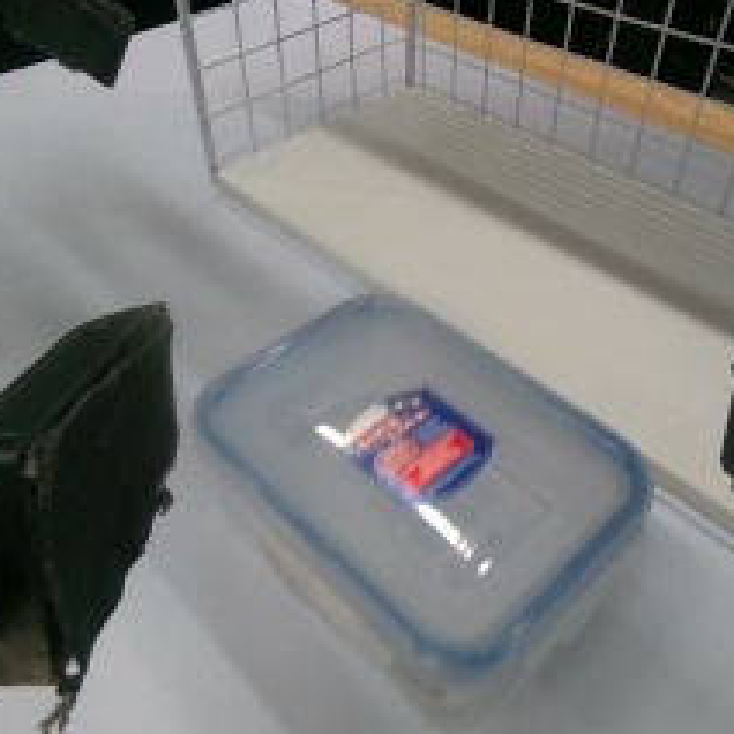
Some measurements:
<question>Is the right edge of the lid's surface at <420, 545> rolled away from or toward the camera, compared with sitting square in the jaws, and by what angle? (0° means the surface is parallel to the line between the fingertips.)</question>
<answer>0°.</answer>
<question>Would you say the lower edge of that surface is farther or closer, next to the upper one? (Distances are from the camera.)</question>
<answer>Closer.</answer>
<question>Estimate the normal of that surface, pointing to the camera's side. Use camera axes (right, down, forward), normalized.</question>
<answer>(0.00, -0.70, -0.72)</answer>
